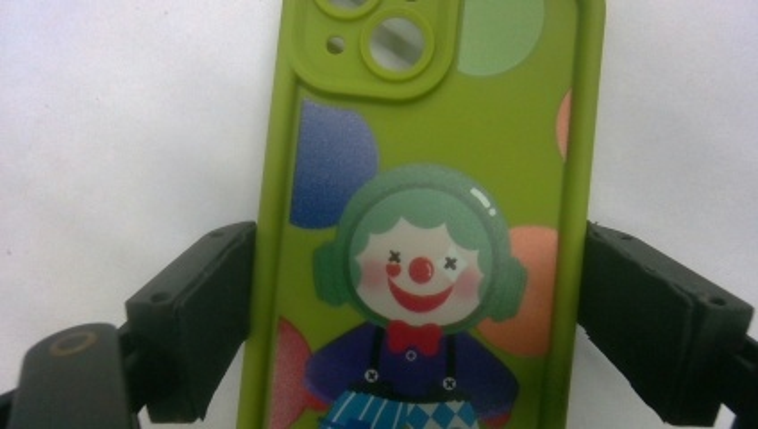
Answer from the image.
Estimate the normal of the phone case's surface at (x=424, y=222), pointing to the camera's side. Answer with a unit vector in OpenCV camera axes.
x=-0.02, y=0.02, z=-1.00
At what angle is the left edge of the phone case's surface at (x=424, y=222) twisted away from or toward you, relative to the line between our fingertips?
Away by 2 deg.
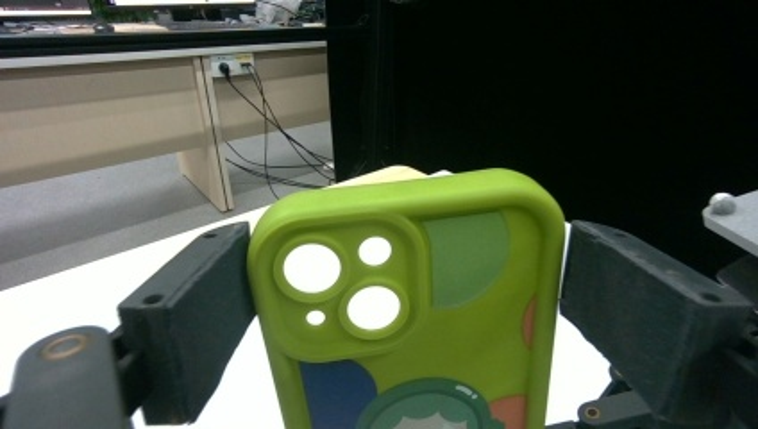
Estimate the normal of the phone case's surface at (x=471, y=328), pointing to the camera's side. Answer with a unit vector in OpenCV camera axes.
x=0.07, y=0.27, z=-0.96
